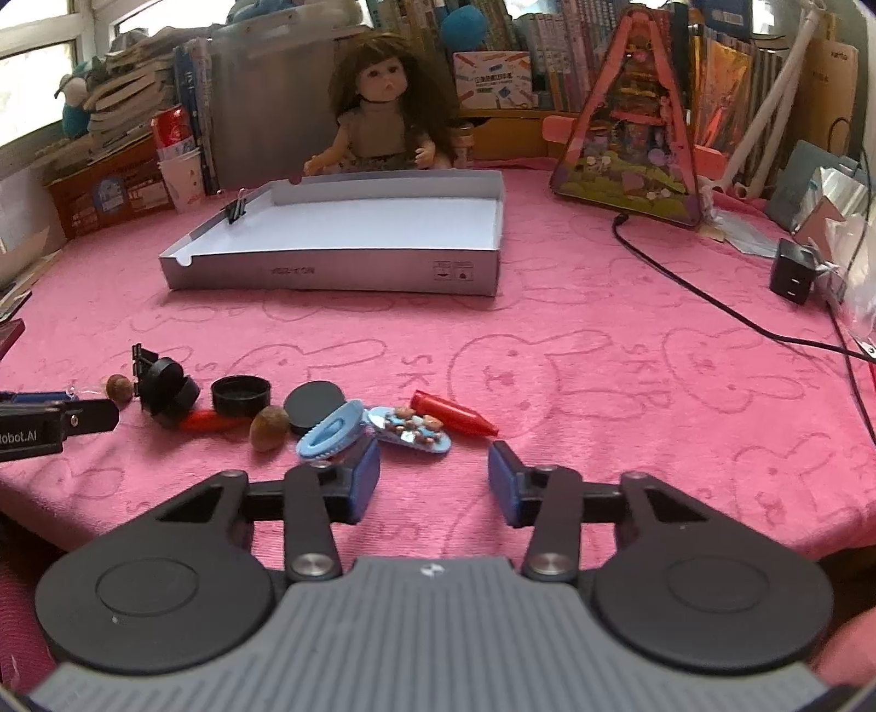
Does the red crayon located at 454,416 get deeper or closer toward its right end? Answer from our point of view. Closer
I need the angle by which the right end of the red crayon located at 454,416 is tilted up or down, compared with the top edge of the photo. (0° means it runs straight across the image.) 24° down
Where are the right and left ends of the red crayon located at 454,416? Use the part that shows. 497,435 and 412,396
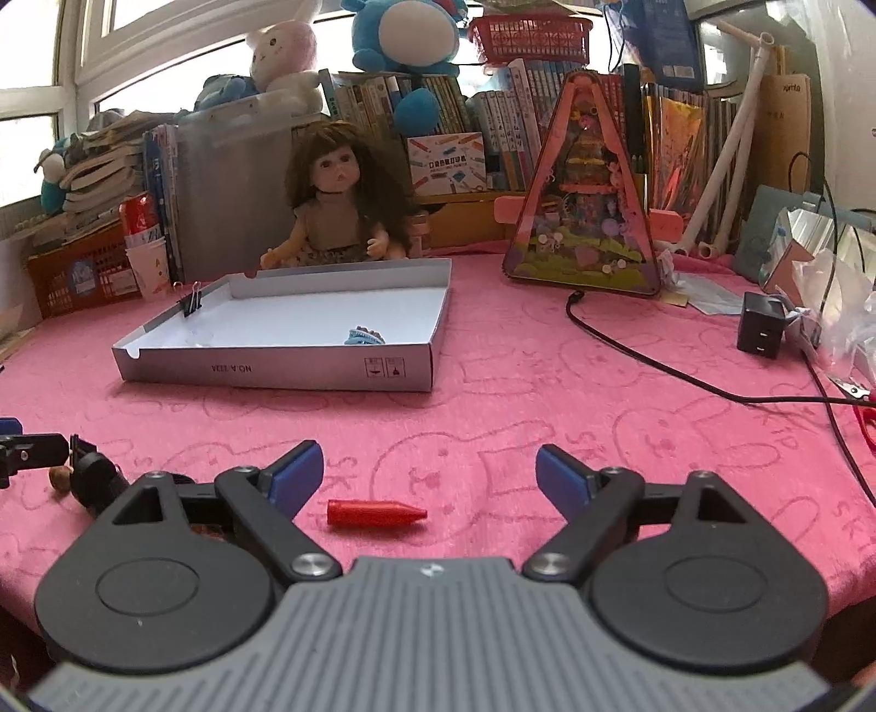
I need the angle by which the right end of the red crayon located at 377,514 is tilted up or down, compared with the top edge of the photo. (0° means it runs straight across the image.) 1° down
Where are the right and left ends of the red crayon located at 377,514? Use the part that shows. 427,514 and 327,513
